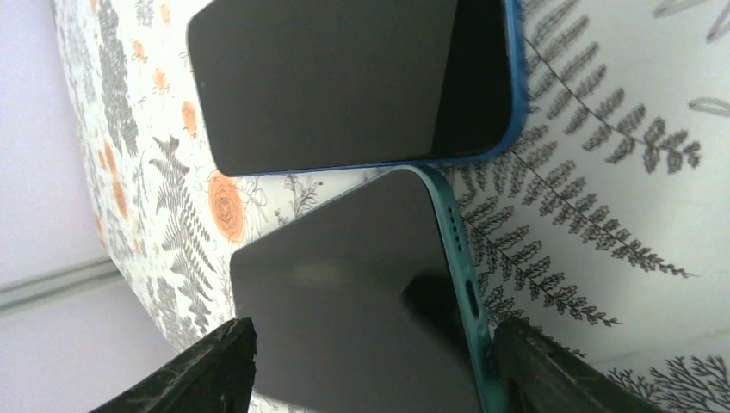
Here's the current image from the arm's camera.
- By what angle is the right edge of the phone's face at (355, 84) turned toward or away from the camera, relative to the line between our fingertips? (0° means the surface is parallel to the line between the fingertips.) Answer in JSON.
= {"direction": "toward", "degrees": 41}
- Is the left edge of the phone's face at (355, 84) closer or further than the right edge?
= further
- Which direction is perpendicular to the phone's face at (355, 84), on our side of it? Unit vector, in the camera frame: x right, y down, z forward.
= x=-0.68, y=0.23, z=-0.70
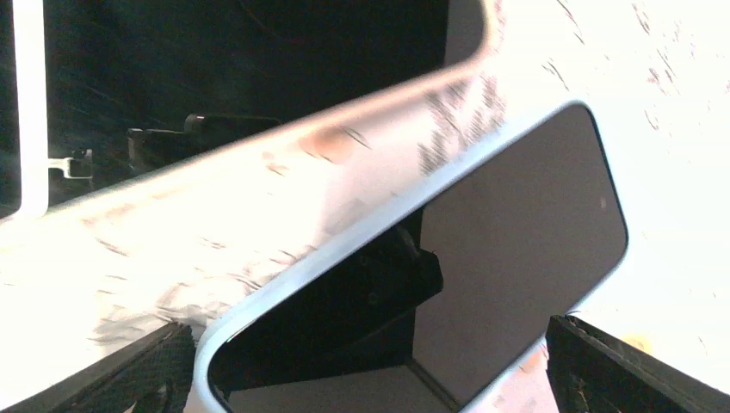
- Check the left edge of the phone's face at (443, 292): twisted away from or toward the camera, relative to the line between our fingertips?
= toward
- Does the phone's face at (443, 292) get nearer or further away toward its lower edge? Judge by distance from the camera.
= further away
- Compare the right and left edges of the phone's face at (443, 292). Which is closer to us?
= left
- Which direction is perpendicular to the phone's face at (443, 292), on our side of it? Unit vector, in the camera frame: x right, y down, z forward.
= x=0.36, y=0.12, z=-0.92
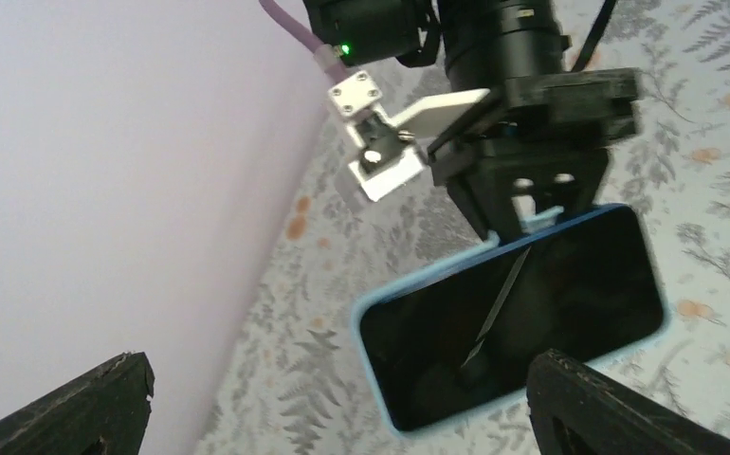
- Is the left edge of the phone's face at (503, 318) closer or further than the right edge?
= closer
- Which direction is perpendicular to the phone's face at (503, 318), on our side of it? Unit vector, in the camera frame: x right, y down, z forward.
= x=0.12, y=0.06, z=-0.99
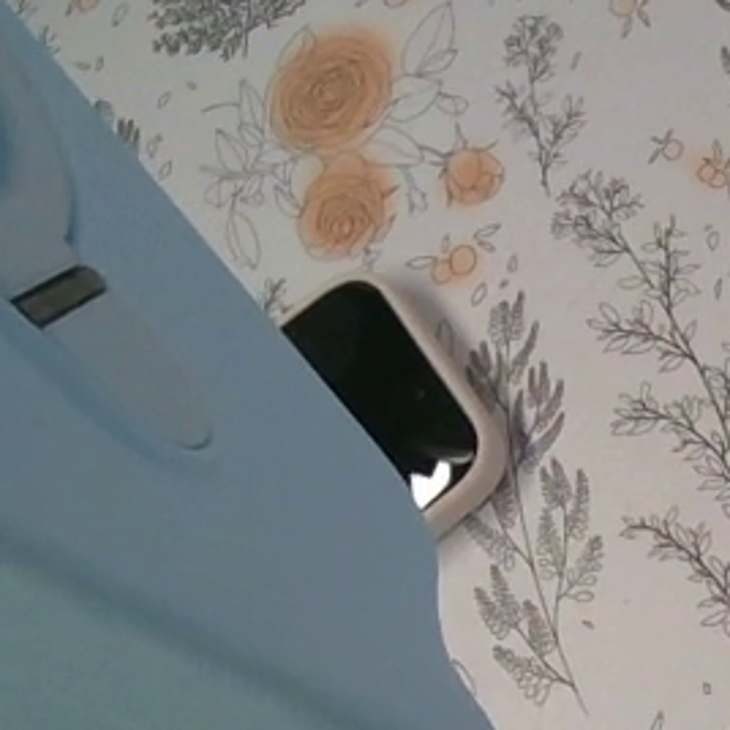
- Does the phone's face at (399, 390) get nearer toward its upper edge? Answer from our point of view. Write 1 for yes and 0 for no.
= 0
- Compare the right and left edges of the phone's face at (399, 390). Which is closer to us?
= right
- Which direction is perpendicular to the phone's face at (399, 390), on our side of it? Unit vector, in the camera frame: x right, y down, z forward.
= x=-0.51, y=-0.33, z=-0.80
